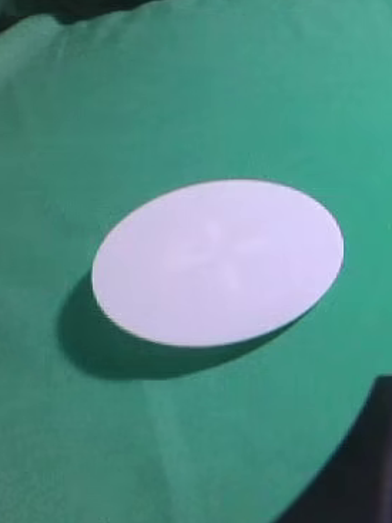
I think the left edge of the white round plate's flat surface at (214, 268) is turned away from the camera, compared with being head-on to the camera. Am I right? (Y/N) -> Y
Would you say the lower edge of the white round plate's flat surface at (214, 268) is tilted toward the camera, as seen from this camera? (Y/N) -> Y
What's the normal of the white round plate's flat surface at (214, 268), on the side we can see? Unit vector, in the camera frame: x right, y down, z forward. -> (-0.20, -0.74, -0.64)
